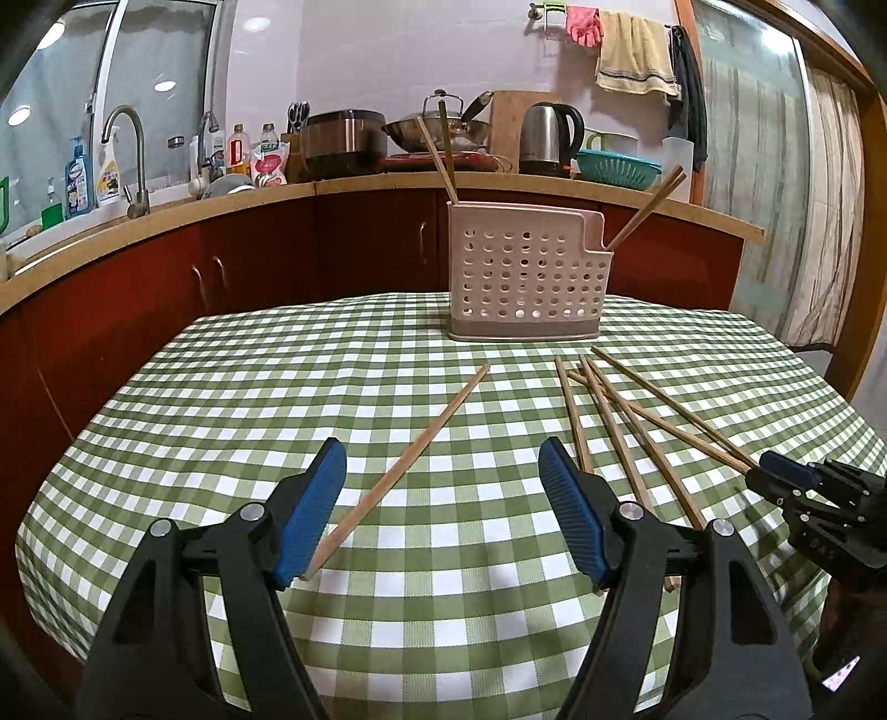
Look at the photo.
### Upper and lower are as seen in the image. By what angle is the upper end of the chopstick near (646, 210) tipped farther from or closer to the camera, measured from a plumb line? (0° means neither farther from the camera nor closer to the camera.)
0°

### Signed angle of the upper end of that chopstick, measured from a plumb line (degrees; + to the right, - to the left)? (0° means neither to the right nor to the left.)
35

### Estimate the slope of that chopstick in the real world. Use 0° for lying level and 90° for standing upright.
55°

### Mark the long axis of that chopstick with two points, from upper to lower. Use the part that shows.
(683, 170) and (607, 251)

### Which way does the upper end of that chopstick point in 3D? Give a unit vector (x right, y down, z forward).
[0.48, -0.55, -0.68]

